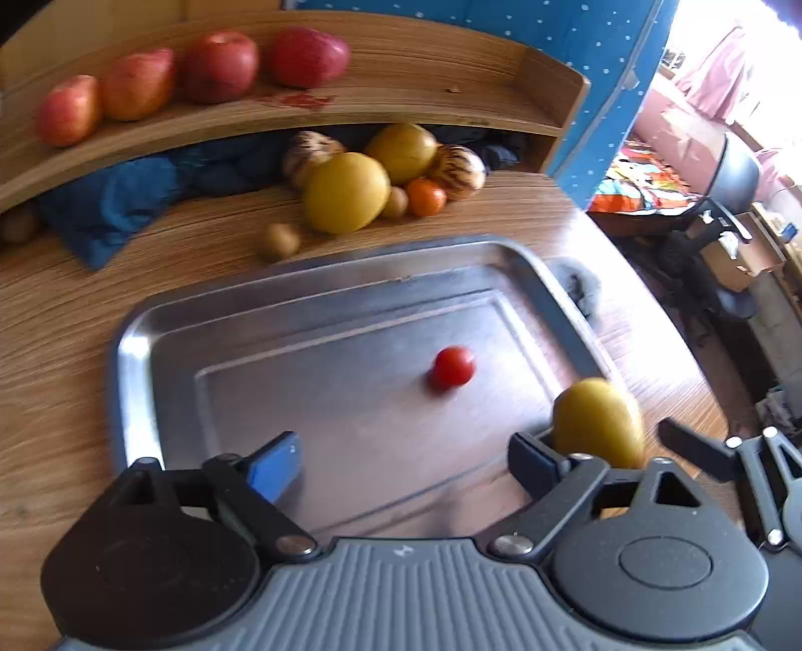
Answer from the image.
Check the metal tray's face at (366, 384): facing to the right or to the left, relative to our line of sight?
Right

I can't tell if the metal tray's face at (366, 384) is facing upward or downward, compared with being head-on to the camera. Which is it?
Up

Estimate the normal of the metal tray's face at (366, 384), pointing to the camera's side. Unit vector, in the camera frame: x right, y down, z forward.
[0.22, -0.54, -0.81]

